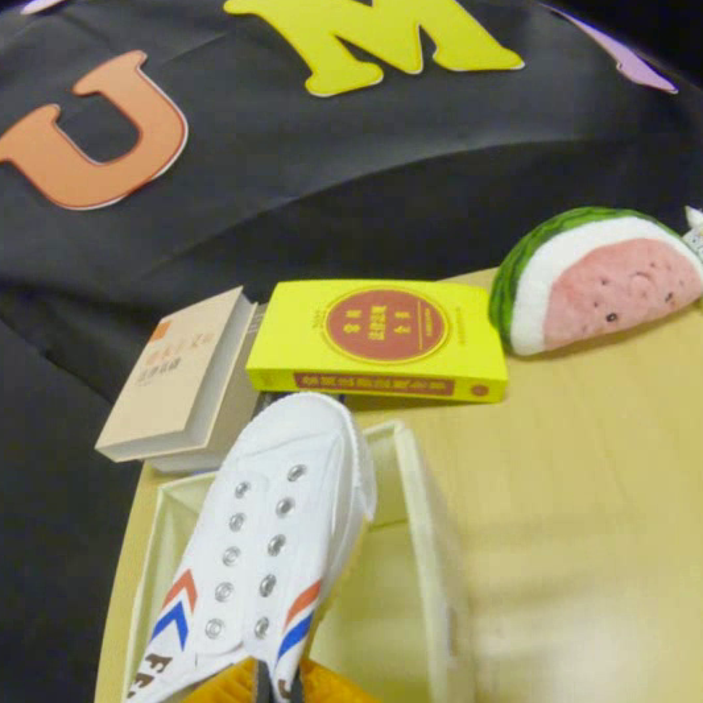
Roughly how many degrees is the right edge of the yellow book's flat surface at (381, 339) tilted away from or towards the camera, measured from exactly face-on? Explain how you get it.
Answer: Normal (right, down, forward): (-0.09, -0.68, -0.73)
Result: towards the camera by 3 degrees
